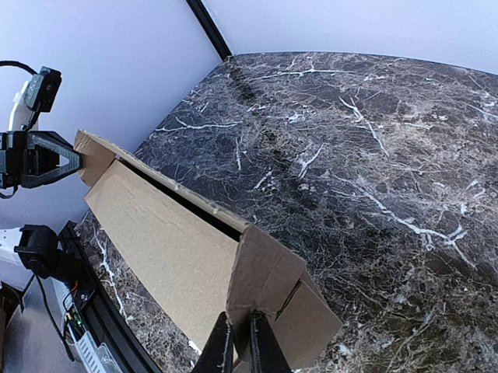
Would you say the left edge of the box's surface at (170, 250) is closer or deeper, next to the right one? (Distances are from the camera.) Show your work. Normal (right, down, forward): (-0.44, -0.53, -0.73)
Result: Deeper.
